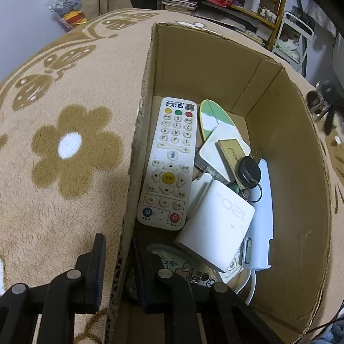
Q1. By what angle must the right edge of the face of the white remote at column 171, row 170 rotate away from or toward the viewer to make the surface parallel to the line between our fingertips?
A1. Turn it away from the viewer by 11 degrees.

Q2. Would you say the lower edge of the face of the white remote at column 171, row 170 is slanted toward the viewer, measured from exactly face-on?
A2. Yep.

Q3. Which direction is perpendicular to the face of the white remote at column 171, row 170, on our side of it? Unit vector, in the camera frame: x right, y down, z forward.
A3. [0.09, -0.41, -0.91]

